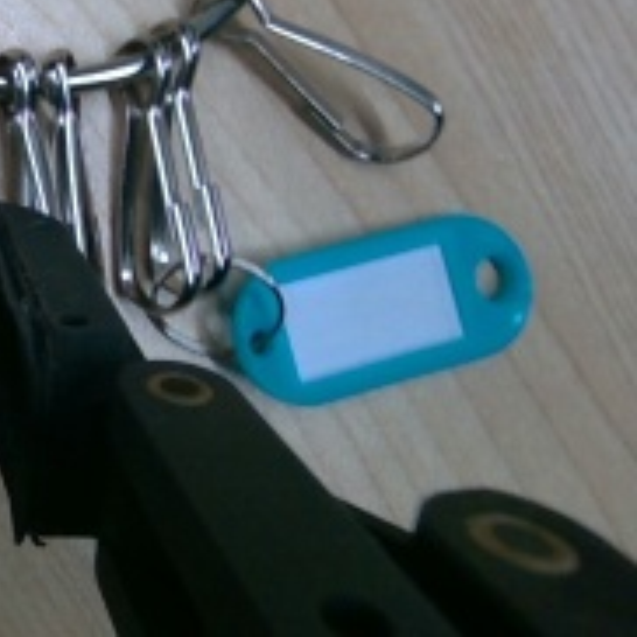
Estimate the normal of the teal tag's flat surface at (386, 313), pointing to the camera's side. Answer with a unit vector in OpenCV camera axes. (0.58, 0.08, -0.81)
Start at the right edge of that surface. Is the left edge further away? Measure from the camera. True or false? false
